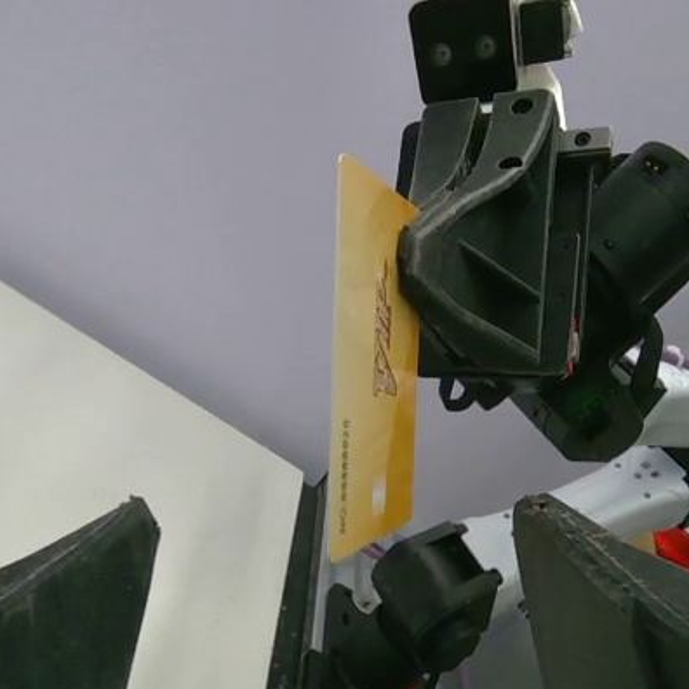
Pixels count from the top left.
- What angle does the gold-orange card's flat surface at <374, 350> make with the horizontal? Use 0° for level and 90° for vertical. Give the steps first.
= Normal (right, down, forward): (0.89, -0.01, -0.46)
Up: (0.58, -0.76, -0.28)
Result: 50°
